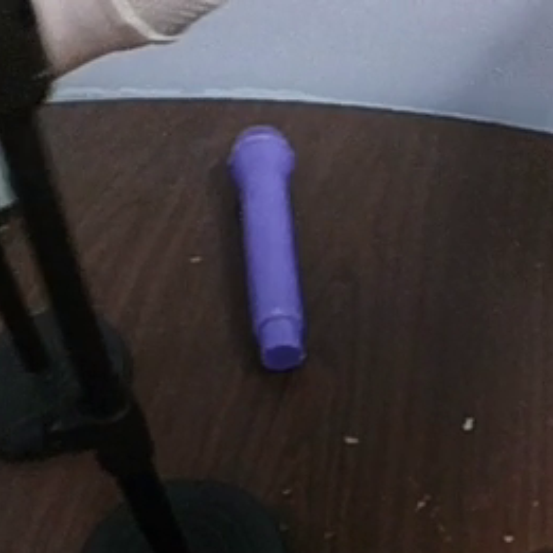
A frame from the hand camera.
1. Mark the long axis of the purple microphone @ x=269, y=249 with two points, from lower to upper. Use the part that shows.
x=283, y=370 and x=258, y=127
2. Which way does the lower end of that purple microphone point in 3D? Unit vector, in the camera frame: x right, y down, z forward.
[0.08, 0.69, -0.72]
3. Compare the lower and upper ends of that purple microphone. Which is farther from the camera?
the upper end
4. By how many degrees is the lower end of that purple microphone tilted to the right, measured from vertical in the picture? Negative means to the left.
6
